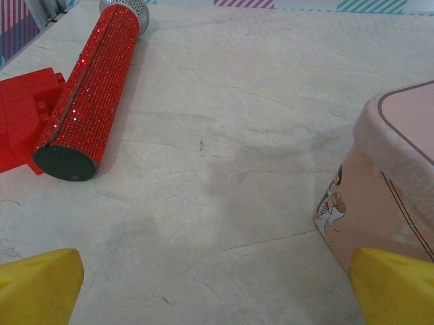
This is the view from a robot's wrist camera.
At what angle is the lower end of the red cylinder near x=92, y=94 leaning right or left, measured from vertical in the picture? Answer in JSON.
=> {"direction": "left", "degrees": 19}
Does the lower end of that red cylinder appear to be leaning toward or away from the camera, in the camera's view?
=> Toward
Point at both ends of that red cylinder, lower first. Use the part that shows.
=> x=62, y=179 and x=123, y=5
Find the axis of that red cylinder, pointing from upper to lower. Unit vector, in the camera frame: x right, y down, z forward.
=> (0.04, 0.81, -0.58)
